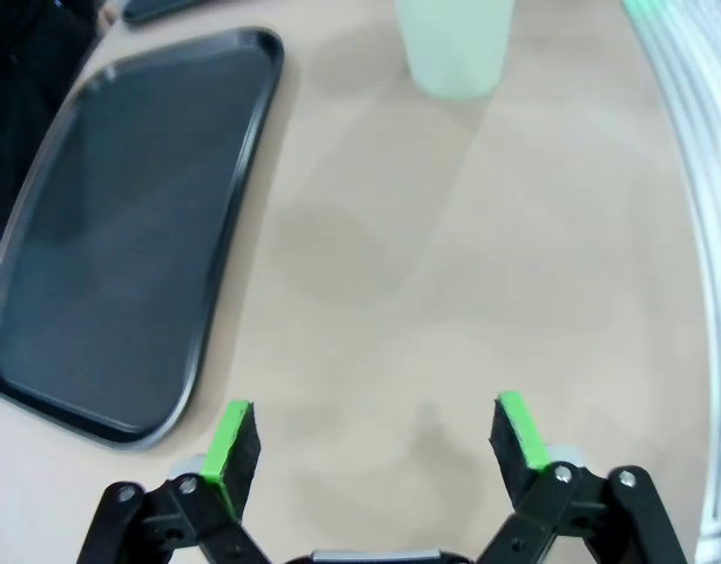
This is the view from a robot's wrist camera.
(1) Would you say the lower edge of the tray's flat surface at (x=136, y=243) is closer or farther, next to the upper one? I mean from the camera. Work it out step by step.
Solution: Normal (right, down, forward): [-0.19, -0.33, -0.93]
Result: closer
